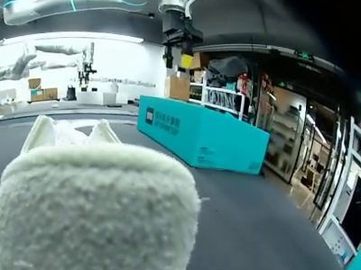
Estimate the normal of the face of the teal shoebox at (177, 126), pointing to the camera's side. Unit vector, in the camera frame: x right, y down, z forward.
x=-0.82, y=-0.09, z=-0.57
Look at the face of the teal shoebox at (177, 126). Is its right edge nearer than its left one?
Yes.
